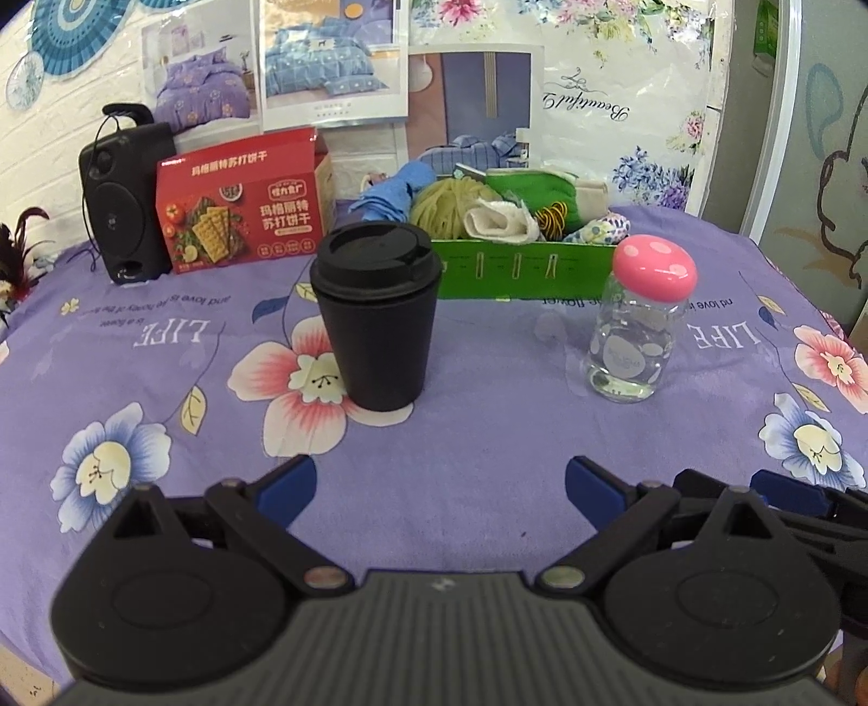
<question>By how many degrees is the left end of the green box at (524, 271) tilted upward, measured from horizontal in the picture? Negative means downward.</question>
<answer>1</answer>
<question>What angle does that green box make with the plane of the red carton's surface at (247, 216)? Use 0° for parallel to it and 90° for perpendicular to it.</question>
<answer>6°</answer>
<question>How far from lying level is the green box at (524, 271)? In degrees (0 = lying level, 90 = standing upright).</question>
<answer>2°</answer>
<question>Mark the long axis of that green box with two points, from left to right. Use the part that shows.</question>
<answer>(433, 272) and (615, 274)</answer>
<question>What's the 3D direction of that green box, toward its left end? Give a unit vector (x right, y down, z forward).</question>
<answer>[-1.00, 0.02, 0.03]</answer>
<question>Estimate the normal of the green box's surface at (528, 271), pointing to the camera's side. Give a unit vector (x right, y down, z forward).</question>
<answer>[-0.01, 0.70, -0.71]</answer>
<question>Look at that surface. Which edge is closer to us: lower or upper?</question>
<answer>upper</answer>
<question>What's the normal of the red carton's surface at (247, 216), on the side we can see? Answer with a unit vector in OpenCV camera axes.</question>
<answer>[0.09, 0.61, -0.79]</answer>
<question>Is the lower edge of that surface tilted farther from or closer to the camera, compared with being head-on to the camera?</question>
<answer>farther</answer>
